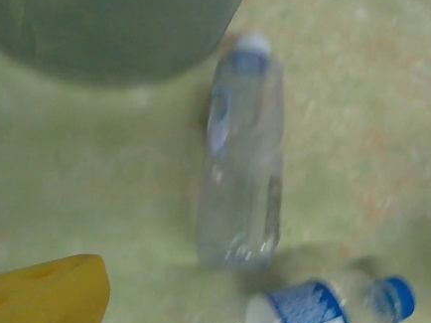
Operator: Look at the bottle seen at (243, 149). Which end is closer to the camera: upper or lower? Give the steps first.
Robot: Ends: upper (250, 33); lower (236, 269)
Axis, lower to upper (right, down, forward): [0.08, -0.87, 0.48]
Result: Lower
